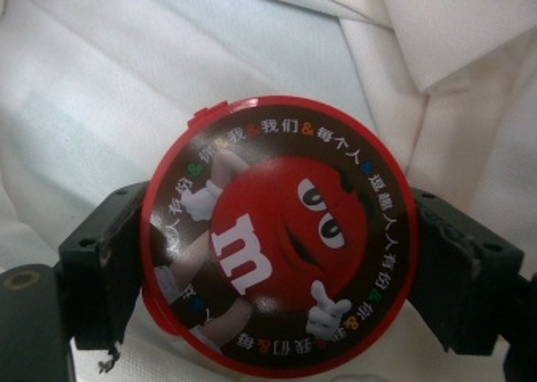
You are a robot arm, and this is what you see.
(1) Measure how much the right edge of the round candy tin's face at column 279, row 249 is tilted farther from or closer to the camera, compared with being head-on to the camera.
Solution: 8 degrees farther
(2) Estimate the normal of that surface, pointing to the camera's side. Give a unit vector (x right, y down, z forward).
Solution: [0.12, -0.01, -0.99]
